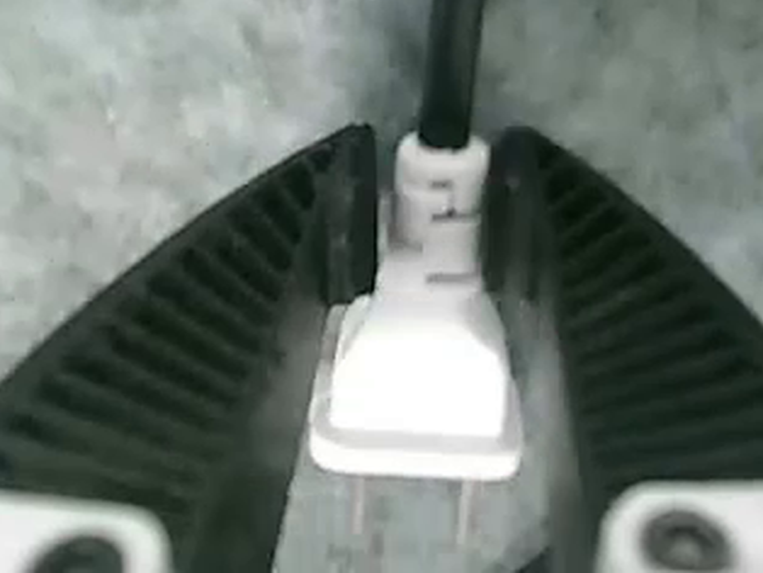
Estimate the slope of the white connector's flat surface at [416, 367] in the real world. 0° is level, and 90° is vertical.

26 degrees

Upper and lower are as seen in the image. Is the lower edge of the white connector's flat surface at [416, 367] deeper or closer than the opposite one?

deeper

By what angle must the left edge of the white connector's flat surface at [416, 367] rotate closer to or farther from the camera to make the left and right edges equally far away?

turn it 5 degrees closer to the camera

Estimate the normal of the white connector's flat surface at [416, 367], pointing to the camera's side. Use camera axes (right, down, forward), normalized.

(-0.11, 0.18, -0.98)

